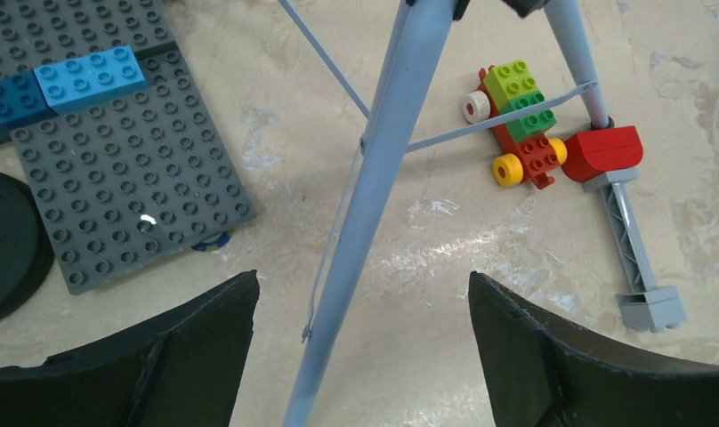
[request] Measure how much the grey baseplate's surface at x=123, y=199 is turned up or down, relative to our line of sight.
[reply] Up by 19°
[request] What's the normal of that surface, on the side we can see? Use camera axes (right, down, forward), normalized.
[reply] x=0.11, y=-0.27, z=-0.96
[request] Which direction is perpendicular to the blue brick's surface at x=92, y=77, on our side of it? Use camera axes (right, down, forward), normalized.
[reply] x=0.14, y=-0.26, z=-0.96
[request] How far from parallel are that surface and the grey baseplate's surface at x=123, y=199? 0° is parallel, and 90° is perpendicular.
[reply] 2°
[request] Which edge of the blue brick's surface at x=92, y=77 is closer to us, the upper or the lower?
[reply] The lower edge
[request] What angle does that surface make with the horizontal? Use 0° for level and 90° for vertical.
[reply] 2°
